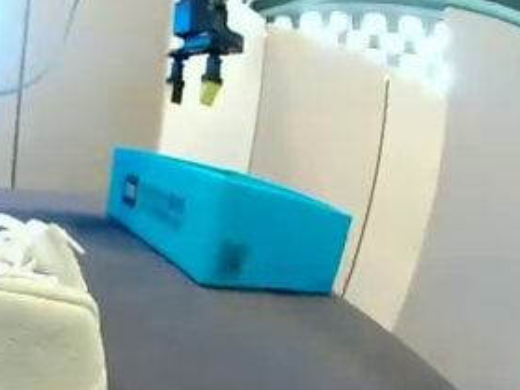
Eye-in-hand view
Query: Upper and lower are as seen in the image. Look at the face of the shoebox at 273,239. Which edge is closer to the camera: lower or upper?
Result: the upper edge
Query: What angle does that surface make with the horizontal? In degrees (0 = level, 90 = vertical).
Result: 90°
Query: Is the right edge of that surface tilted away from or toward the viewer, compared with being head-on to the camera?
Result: away from the viewer
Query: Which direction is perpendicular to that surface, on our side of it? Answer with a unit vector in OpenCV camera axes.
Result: x=0.66, y=0.22, z=-0.72
